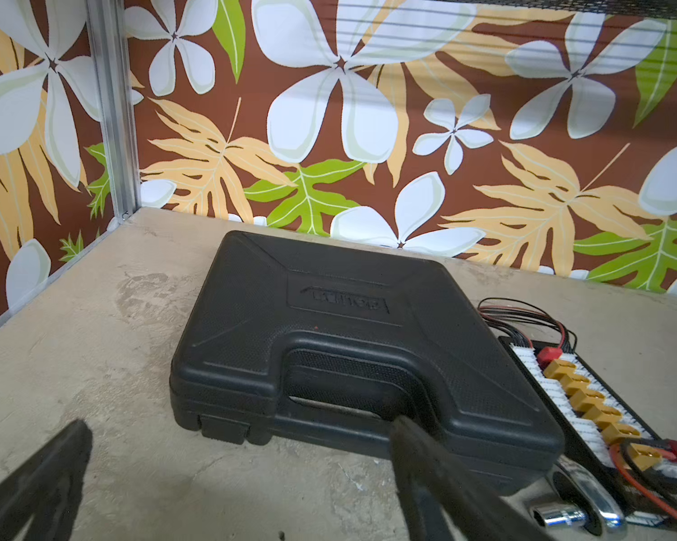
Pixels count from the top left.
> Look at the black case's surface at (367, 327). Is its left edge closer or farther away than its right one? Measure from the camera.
Closer
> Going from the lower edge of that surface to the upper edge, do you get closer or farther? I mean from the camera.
Farther
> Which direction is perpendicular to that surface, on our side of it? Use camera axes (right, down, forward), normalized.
x=0.24, y=-0.82, z=-0.52
